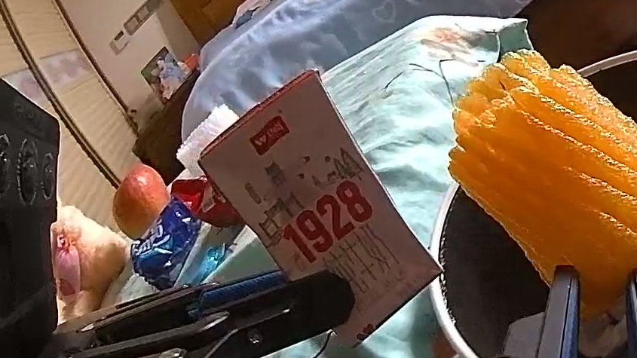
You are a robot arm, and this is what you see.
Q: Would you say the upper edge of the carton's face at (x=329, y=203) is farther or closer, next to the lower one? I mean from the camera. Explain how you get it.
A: Normal (right, down, forward): x=-0.03, y=0.26, z=-0.97
Result: closer
